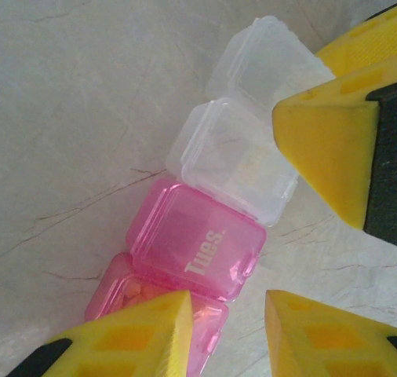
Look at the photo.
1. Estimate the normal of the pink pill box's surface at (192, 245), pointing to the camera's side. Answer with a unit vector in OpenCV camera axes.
x=0.33, y=0.14, z=-0.93
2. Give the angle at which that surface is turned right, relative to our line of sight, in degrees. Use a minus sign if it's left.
19
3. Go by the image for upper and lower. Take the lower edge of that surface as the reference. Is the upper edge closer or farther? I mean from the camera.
Closer
